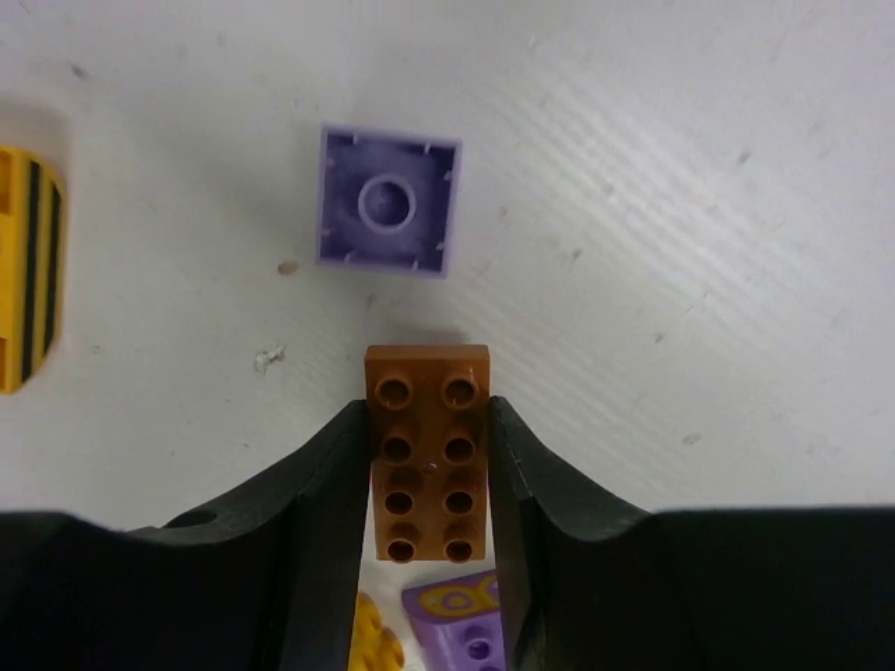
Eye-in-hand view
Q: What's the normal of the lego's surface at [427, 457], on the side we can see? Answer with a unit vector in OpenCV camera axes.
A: (0.02, 0.27, -0.96)
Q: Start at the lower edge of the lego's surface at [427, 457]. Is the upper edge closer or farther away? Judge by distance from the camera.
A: Closer
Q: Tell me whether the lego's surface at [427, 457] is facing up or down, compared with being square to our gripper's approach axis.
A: Up
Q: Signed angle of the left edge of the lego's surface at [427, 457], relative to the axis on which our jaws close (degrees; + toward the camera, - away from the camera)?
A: 1
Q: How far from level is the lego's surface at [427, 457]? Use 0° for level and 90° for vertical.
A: 1 degree
